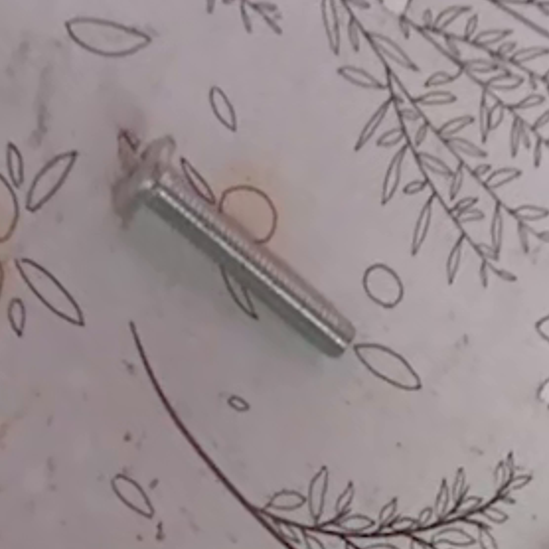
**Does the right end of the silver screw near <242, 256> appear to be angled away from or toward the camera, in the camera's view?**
away

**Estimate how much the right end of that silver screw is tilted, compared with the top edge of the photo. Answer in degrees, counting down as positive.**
40

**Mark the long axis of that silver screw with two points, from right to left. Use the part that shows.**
<350, 345> and <130, 164>

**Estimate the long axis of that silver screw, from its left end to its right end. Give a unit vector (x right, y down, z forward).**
x=0.78, y=0.60, z=0.20

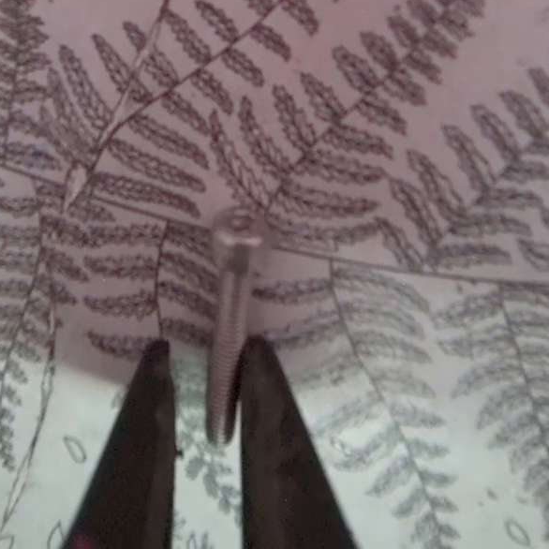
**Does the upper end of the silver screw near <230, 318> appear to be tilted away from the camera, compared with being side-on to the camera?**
no

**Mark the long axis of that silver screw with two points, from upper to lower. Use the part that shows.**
<242, 208> and <217, 444>

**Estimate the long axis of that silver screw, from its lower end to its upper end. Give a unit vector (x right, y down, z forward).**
x=0.12, y=-0.84, z=-0.53

